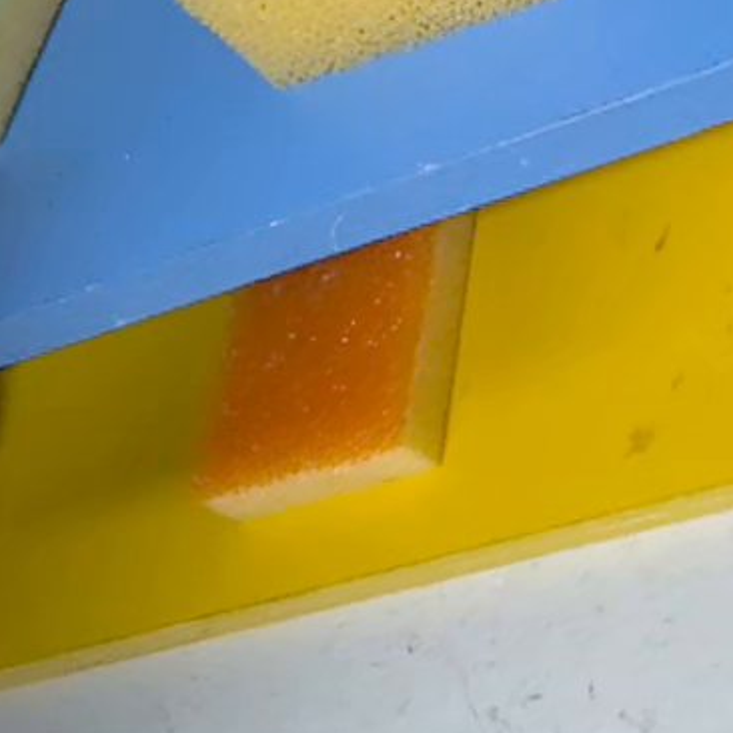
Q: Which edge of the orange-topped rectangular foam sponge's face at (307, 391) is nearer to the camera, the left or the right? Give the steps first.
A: Normal (right, down, forward): (-0.65, -0.34, -0.68)
Result: The right edge
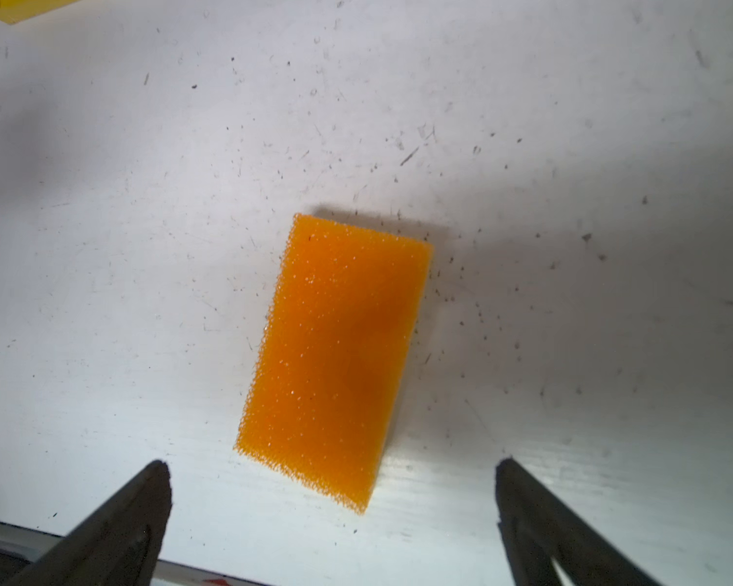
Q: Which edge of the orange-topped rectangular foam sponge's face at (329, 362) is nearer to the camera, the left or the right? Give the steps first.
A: Normal (right, down, forward): (-0.15, -0.06, -0.99)
Result: The right edge
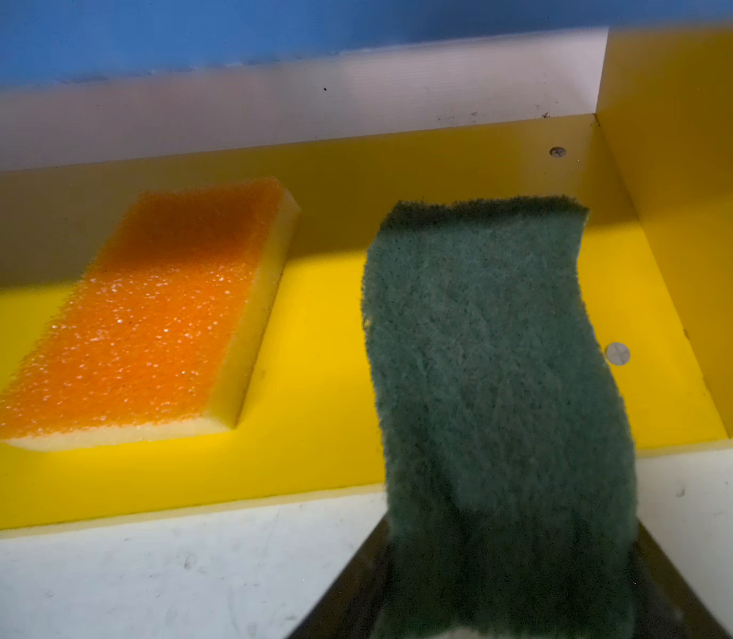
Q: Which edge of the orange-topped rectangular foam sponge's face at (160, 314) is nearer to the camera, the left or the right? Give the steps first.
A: Normal (right, down, forward): (-0.36, -0.50, -0.79)
Result: The right edge
